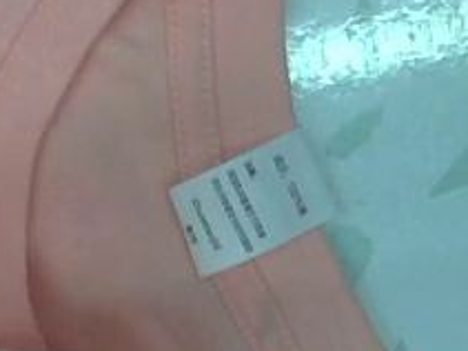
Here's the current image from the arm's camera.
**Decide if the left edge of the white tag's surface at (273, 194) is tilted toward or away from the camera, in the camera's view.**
Toward

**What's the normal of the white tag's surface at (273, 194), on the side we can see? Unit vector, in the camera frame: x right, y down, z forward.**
x=0.29, y=-0.06, z=-0.96

